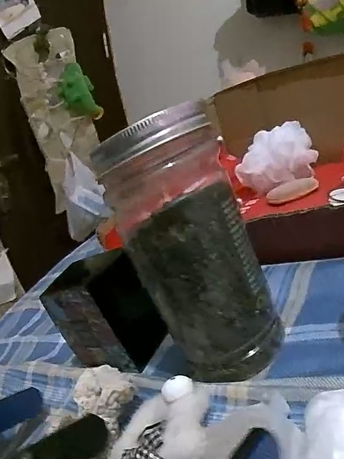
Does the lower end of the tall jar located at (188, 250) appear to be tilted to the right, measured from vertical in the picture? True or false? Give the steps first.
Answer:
Ends: lower (249, 377); upper (143, 118)
Result: True.
